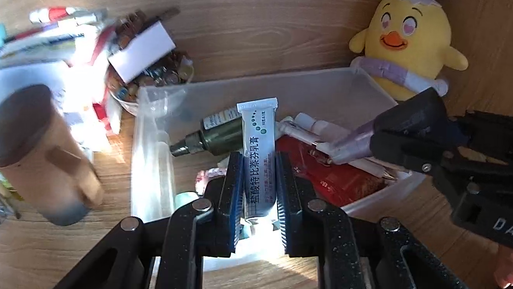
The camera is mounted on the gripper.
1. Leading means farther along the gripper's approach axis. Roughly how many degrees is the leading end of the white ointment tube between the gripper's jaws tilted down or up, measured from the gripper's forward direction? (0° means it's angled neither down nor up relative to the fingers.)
37° up
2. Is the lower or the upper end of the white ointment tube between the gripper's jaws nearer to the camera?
lower
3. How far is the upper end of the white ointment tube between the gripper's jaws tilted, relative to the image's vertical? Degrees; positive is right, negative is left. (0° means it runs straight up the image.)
1
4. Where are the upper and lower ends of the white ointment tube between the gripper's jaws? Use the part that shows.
column 260, row 97 and column 259, row 218
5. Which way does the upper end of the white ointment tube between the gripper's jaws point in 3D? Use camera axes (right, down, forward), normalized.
(0.02, -0.89, 0.45)
